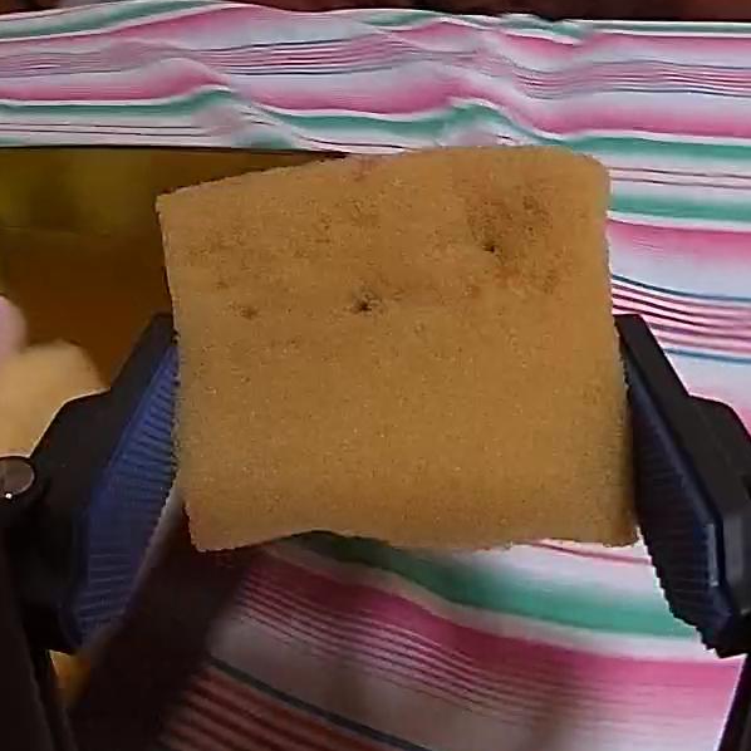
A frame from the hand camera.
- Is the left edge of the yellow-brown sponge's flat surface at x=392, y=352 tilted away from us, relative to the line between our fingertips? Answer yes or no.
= yes
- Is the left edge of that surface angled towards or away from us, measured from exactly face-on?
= away
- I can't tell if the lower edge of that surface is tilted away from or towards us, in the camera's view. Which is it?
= towards
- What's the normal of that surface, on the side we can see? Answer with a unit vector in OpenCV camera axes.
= (-0.16, -0.20, -0.97)
